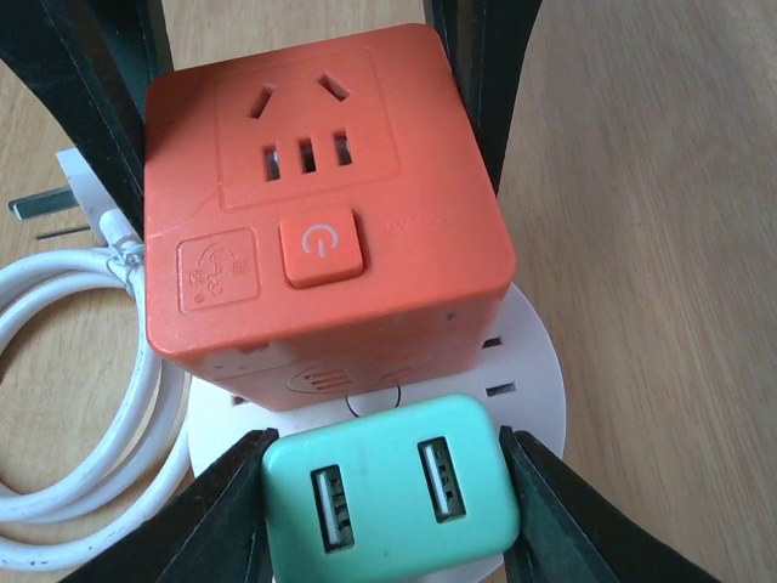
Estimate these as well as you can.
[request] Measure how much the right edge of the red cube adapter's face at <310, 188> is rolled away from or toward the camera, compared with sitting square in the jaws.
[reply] toward by 3°
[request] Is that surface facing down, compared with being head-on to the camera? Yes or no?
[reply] no
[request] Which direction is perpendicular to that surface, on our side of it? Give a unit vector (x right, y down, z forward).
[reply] x=-0.06, y=-0.36, z=-0.93
